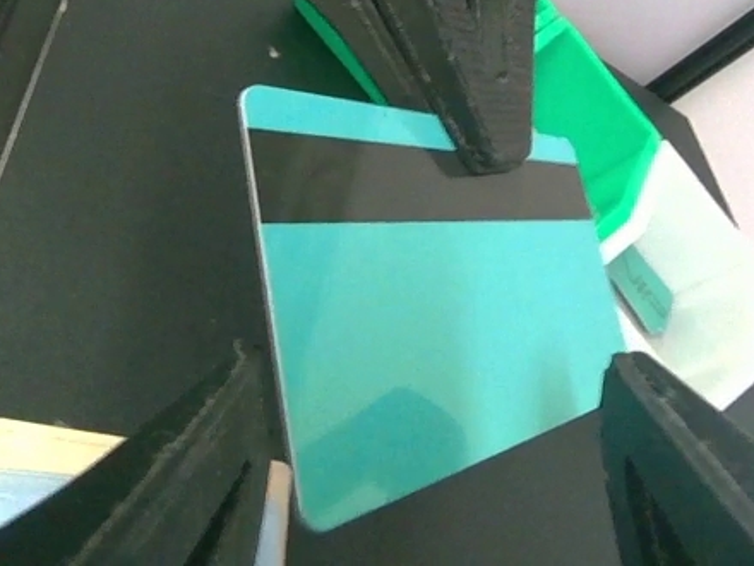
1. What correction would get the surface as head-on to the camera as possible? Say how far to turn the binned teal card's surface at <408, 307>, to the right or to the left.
turn it 44° left
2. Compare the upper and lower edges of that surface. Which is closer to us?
lower
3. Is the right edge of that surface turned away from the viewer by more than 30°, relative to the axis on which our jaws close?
yep
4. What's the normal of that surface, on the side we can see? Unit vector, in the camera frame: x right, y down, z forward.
[0.65, -0.20, -0.74]
